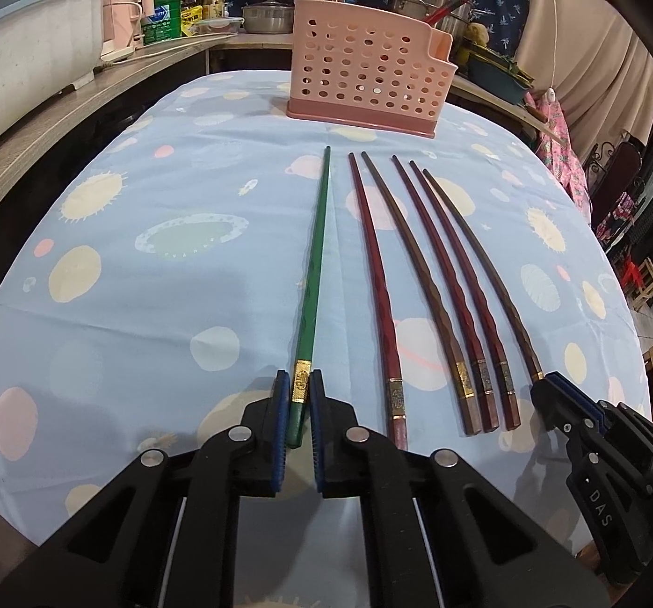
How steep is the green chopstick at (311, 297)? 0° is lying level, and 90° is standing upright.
0 degrees.

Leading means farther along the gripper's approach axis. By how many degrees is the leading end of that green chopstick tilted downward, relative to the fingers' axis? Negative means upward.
-43

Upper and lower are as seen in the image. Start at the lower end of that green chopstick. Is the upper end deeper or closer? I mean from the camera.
Deeper.

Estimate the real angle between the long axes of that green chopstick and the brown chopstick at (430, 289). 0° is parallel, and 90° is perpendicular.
14 degrees.

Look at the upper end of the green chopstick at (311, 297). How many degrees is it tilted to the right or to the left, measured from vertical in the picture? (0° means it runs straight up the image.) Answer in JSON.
{"direction": "right", "degrees": 7}

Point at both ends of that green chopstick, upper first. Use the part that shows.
(327, 146) and (292, 448)

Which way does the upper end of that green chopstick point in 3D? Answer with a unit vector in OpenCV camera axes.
[0.07, -0.85, 0.52]

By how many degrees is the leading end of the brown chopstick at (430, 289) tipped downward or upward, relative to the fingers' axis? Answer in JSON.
{"direction": "up", "degrees": 44}

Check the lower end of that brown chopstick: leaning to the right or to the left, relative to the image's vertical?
Right.

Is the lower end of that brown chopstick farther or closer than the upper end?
Closer.

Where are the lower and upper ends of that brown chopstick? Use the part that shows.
(475, 434) and (362, 152)

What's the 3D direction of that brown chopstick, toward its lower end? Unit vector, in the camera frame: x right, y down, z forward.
[0.18, 0.86, -0.48]

